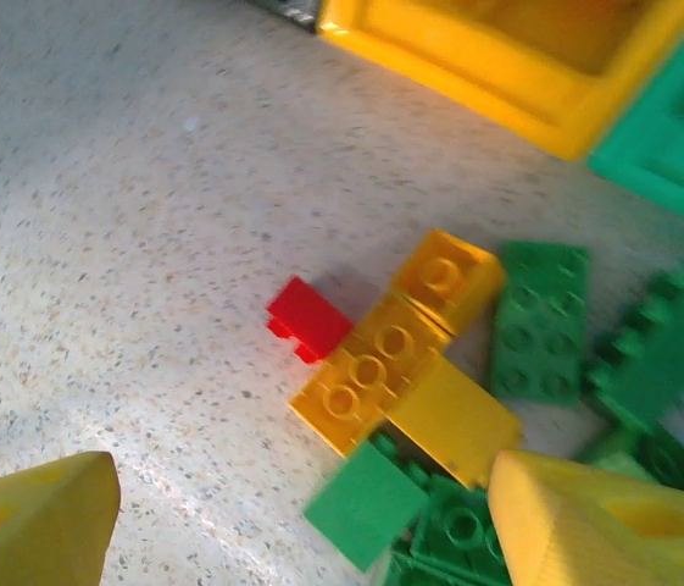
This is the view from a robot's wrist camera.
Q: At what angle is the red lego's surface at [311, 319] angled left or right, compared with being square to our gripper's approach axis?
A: 9 deg left
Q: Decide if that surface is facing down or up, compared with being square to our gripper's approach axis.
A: Up
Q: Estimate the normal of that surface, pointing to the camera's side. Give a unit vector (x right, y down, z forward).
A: x=-0.05, y=-0.13, z=-0.99
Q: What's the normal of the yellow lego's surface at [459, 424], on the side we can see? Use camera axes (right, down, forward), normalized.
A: x=-0.06, y=-0.13, z=-0.99
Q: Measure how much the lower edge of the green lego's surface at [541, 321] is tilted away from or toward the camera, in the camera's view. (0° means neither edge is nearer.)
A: 4 deg toward the camera
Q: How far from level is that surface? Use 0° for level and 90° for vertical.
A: 2 deg
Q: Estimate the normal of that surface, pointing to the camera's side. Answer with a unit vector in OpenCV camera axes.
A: x=-0.09, y=-0.11, z=-0.99
